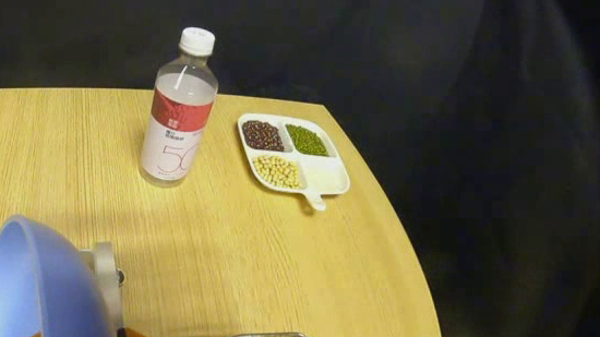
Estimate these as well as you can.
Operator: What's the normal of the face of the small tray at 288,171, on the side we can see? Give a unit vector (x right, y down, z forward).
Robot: (0.42, -0.65, -0.63)
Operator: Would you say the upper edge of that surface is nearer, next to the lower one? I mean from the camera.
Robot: no
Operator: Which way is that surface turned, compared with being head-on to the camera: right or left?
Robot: right
